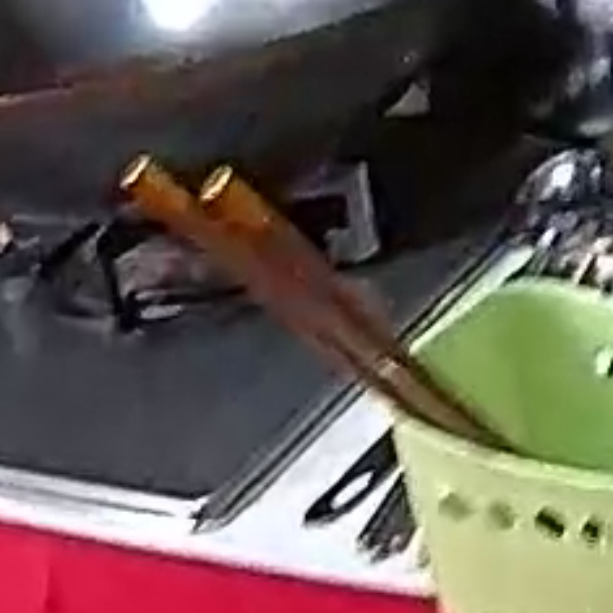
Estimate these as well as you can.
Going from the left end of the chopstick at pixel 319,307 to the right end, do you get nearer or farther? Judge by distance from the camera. farther
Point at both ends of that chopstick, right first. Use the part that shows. 498,462 and 145,147
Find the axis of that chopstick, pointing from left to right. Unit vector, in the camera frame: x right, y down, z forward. [0.59, 0.51, 0.62]
